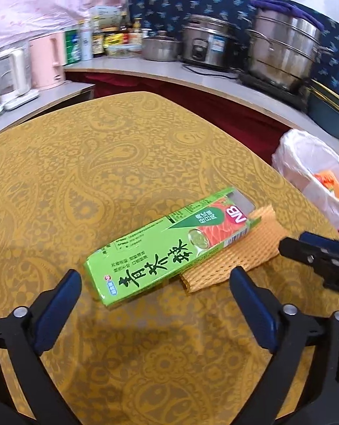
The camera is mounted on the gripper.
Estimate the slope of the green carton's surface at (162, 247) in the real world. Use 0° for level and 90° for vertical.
6 degrees
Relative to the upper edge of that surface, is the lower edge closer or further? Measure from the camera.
closer
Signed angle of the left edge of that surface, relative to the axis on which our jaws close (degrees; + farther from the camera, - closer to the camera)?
2
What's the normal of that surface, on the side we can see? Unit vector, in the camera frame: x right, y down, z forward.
[0.04, -0.55, -0.84]
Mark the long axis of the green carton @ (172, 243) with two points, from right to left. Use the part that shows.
(250, 200) and (91, 283)
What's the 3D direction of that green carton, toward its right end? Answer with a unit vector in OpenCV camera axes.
[0.86, -0.41, 0.31]
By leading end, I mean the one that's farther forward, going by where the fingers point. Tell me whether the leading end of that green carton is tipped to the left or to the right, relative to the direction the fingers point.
to the right
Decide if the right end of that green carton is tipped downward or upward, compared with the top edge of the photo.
upward
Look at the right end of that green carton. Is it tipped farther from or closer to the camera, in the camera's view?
farther from the camera
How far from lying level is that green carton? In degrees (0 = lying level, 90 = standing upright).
6 degrees
